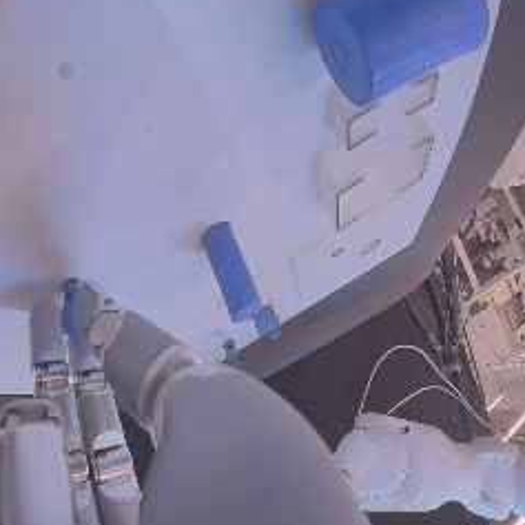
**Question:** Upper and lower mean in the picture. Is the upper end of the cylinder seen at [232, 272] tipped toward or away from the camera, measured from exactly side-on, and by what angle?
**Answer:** 28° away.

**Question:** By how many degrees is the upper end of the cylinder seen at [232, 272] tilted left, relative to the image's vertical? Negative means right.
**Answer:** 23

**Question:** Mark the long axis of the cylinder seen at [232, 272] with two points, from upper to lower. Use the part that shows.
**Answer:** [212, 226] and [250, 318]

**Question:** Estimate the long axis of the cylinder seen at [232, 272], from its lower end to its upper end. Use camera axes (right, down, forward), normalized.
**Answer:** (-0.44, -0.78, 0.44)

